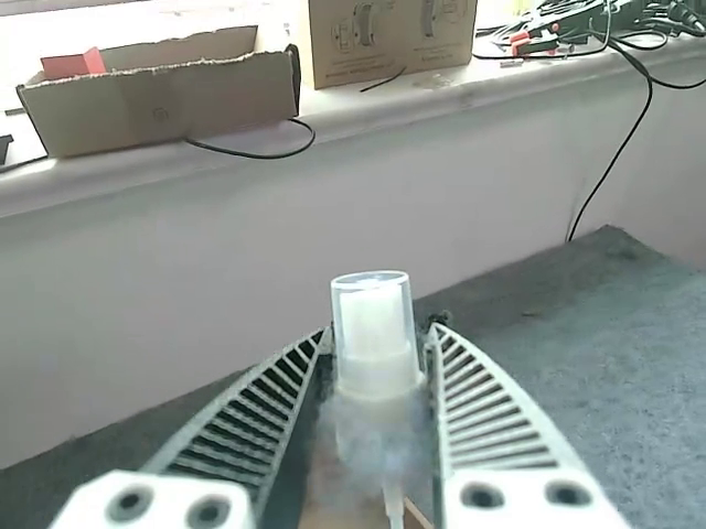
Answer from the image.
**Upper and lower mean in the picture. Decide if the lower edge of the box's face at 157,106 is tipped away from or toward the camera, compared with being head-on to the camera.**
away

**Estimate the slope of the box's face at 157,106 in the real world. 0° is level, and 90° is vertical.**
80 degrees

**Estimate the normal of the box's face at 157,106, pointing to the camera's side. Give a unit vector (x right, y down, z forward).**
(0.30, 0.64, -0.71)

